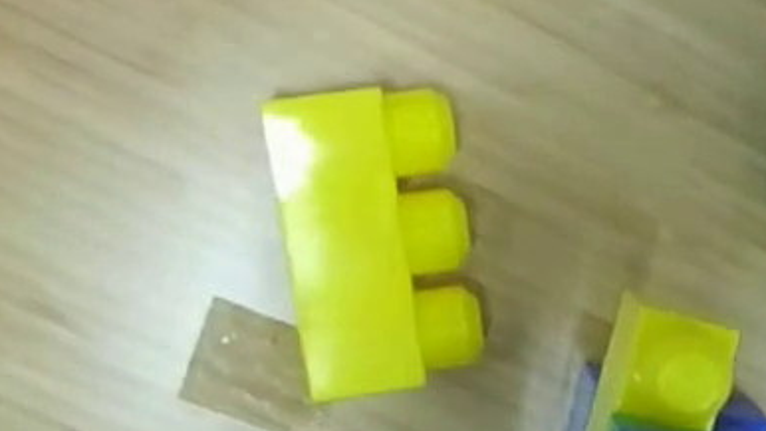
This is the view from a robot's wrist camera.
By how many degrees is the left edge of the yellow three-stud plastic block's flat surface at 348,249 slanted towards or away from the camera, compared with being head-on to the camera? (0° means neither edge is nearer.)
3 deg away.

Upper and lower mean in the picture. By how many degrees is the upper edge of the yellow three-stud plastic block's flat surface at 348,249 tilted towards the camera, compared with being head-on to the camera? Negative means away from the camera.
6

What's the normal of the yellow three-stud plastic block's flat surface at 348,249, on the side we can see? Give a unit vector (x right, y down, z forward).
(-0.04, 0.08, -1.00)

